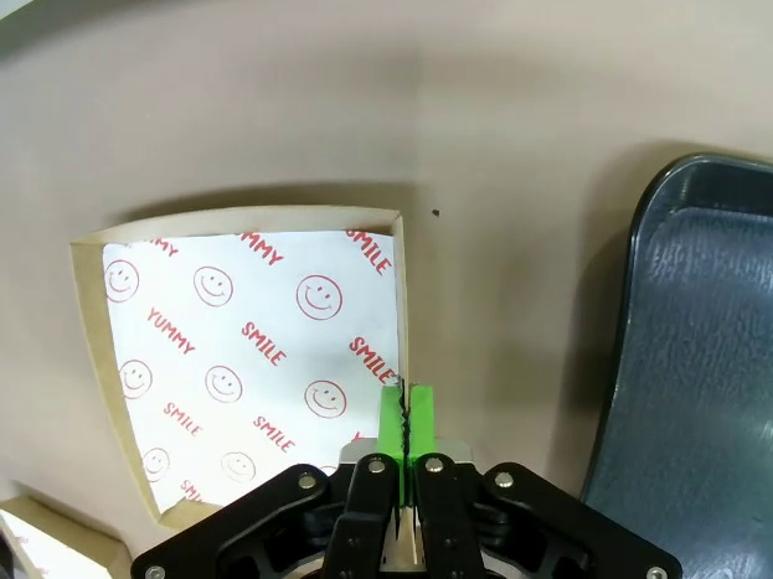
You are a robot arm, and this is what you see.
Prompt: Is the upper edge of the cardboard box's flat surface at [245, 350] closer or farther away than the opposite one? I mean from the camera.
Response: closer

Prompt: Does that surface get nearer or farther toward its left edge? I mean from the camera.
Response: farther

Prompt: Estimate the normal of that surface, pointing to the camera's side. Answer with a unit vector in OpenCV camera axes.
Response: [-0.11, 0.27, -0.96]

